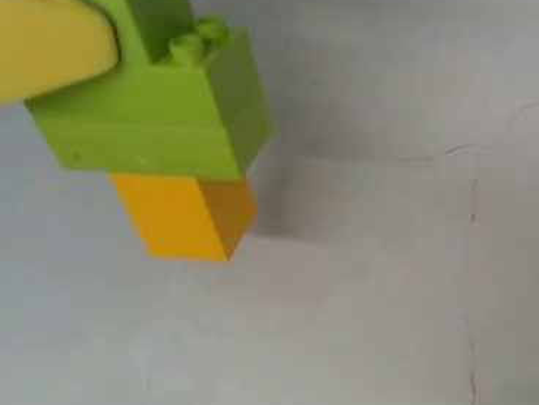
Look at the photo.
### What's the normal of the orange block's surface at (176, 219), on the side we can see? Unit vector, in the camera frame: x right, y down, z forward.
(-0.30, 0.60, -0.74)

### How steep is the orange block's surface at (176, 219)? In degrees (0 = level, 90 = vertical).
57°

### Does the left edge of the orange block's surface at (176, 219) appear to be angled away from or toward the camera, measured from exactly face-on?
away from the camera

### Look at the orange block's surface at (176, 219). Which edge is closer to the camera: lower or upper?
the upper edge

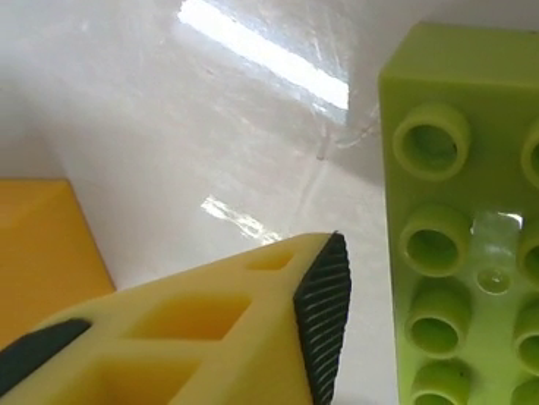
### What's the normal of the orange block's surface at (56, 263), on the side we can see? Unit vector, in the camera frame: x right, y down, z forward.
(0.85, 0.06, -0.52)

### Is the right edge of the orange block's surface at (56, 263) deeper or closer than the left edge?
deeper

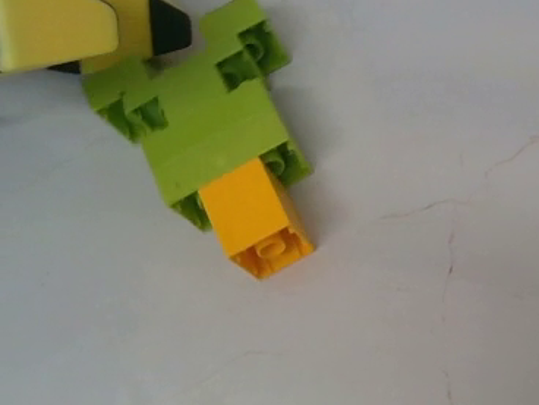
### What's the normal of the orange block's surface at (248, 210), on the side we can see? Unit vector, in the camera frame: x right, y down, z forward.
(-0.42, -0.41, -0.81)

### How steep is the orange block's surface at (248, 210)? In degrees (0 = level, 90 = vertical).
1°

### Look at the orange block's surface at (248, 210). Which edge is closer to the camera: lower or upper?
the lower edge

